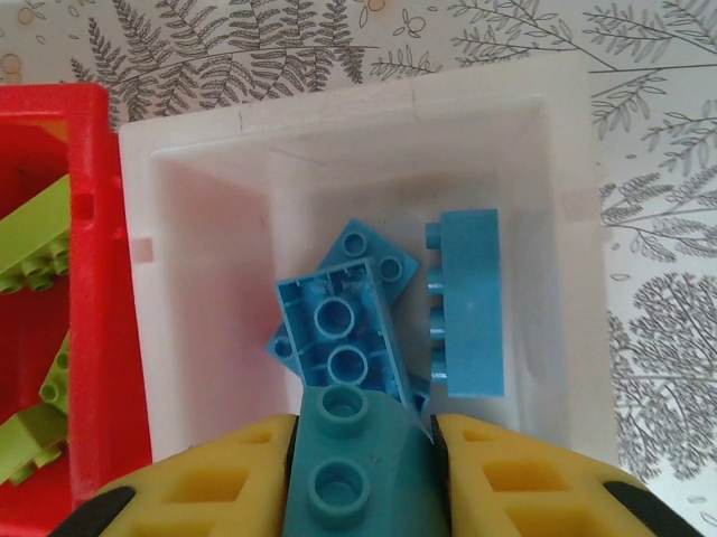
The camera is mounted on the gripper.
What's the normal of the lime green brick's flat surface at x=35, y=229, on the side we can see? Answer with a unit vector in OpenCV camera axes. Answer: (-0.14, 0.06, -0.99)
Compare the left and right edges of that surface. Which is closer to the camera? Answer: Right.
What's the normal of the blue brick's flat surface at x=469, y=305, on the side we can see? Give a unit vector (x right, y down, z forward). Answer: (-0.22, 0.04, -0.98)
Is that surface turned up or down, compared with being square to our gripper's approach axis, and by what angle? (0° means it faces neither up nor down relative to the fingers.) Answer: 23° up.
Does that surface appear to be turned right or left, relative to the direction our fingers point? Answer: Left.
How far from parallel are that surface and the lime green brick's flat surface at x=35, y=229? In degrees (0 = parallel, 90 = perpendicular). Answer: 5°.
